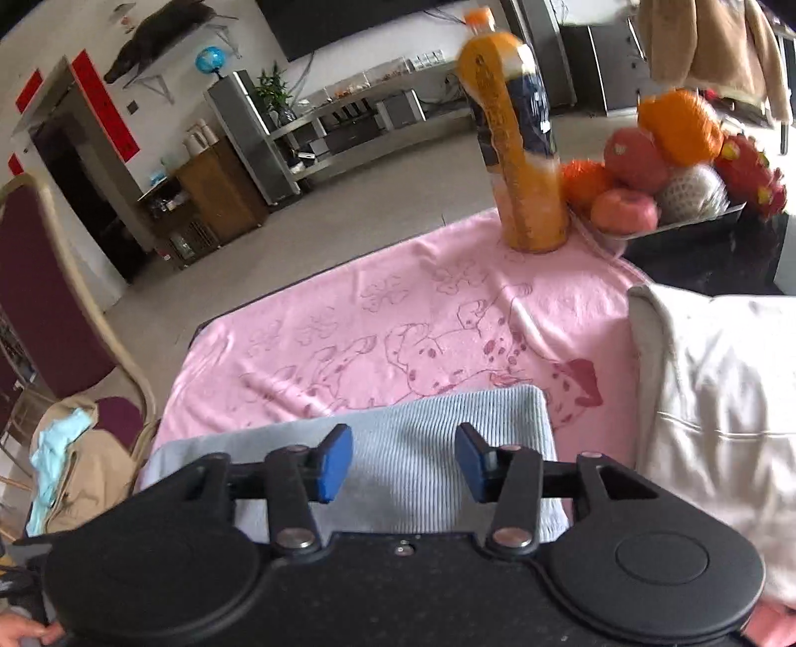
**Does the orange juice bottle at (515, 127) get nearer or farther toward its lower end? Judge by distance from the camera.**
Farther

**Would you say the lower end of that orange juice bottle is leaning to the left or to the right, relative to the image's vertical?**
Right

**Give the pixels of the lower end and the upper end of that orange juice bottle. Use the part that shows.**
(538, 252) and (480, 8)

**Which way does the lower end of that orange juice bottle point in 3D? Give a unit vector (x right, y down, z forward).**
x=0.33, y=0.73, z=0.60

